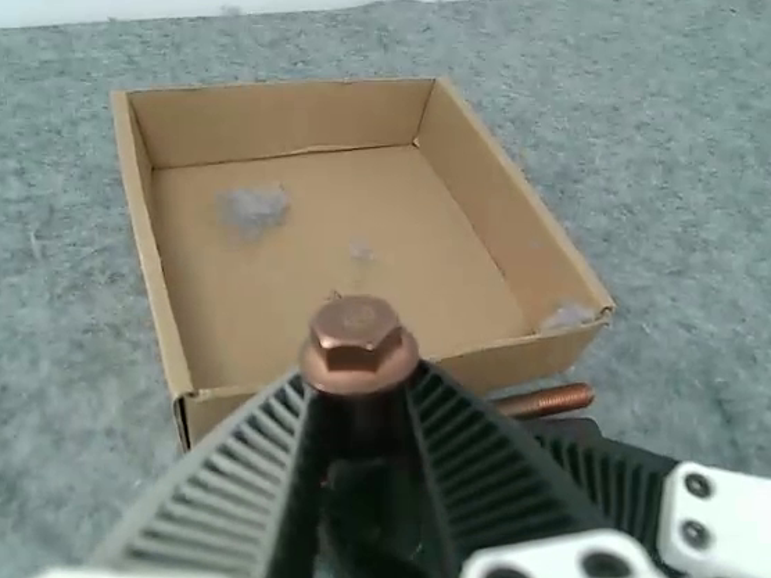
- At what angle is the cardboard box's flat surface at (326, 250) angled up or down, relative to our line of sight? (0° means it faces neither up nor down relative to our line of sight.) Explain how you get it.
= Normal (right, down, forward): (0.17, -0.65, -0.74)
Result: 44° up
